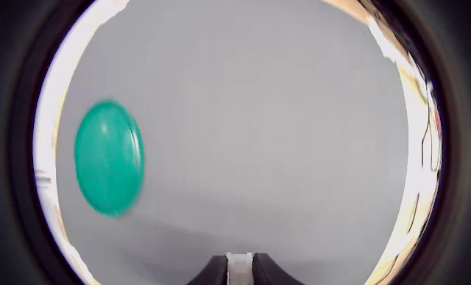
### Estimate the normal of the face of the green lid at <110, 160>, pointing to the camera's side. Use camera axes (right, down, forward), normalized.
x=-0.01, y=-0.07, z=-1.00

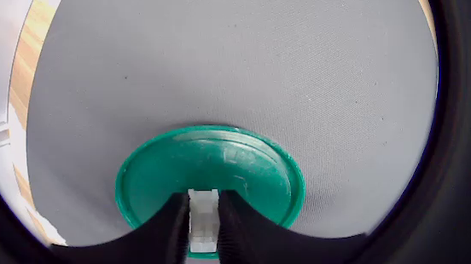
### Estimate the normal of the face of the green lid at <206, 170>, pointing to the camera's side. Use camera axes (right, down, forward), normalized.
x=0.05, y=0.28, z=-0.96

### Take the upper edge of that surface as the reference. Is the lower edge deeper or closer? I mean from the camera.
Deeper.

